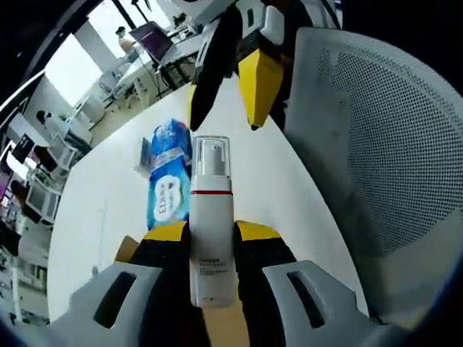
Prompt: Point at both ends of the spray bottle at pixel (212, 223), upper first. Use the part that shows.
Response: (211, 136) and (212, 308)

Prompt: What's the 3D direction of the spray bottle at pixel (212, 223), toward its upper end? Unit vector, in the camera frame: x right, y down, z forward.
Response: (-0.05, -0.94, 0.35)

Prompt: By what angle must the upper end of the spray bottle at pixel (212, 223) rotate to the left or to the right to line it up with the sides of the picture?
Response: 0 degrees

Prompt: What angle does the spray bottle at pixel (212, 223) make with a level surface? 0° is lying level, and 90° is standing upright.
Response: 11 degrees

